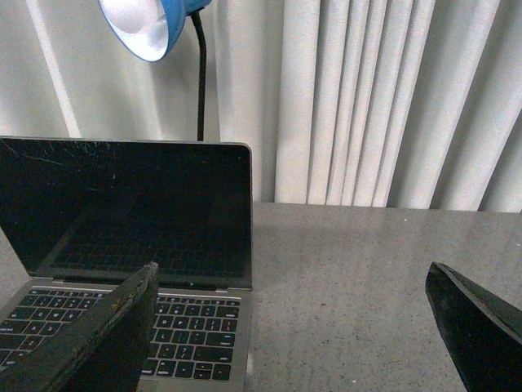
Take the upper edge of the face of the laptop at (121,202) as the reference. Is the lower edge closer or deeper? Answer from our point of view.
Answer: deeper
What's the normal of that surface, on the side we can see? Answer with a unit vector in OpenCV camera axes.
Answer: (-0.05, 0.60, -0.80)
